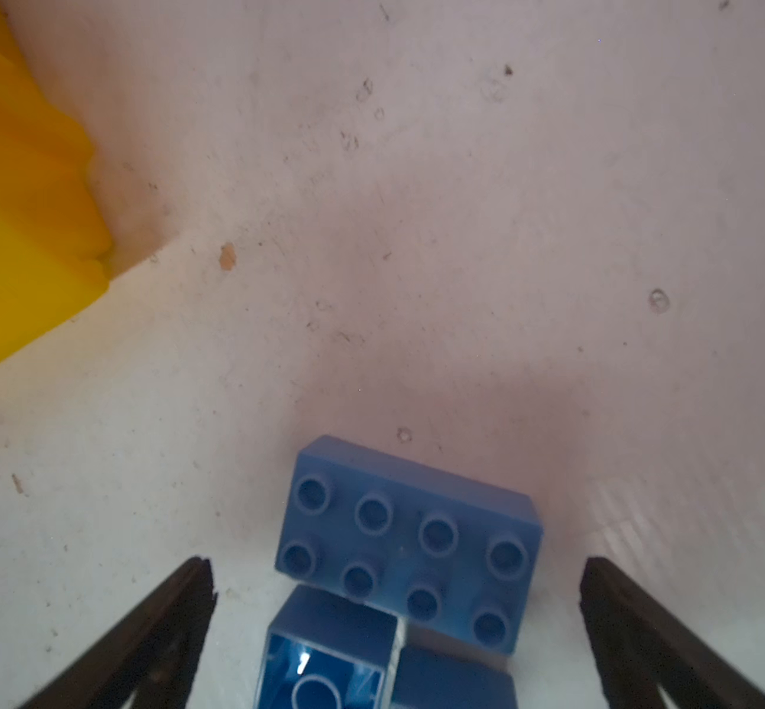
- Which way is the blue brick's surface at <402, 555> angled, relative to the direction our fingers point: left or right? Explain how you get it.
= Normal (right, down, forward): (-0.21, 0.00, -0.98)
Fingers: (0.01, -0.45, 0.89)
Result: left
